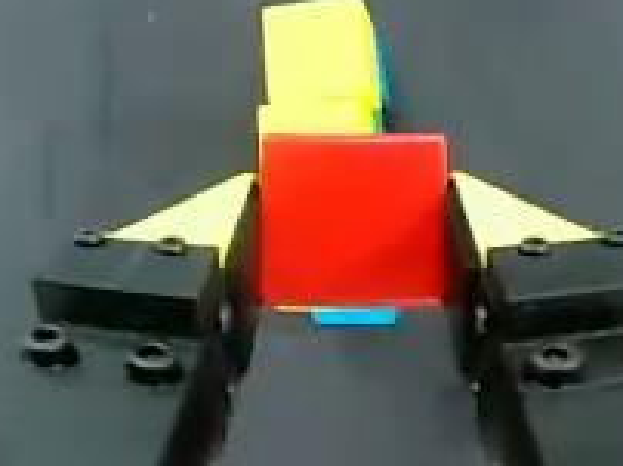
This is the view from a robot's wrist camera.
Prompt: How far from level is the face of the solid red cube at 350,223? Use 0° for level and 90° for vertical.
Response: 11 degrees

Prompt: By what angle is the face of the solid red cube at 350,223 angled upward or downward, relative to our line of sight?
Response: down by 7 degrees

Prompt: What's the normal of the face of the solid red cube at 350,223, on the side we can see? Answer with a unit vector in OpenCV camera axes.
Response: x=-0.04, y=0.14, z=-0.99

